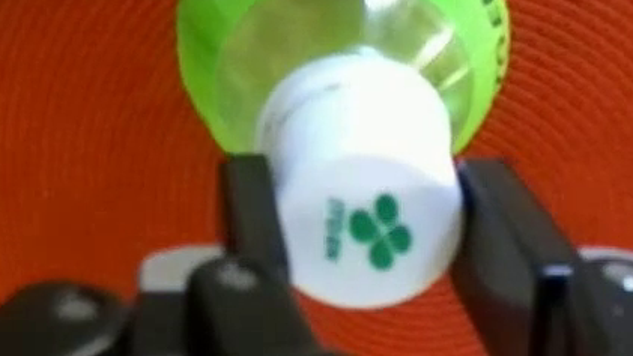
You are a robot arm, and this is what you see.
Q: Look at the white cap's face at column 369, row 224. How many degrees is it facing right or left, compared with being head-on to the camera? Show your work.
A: Normal (right, down, forward): x=0.03, y=0.41, z=-0.91
Result: right by 5 degrees
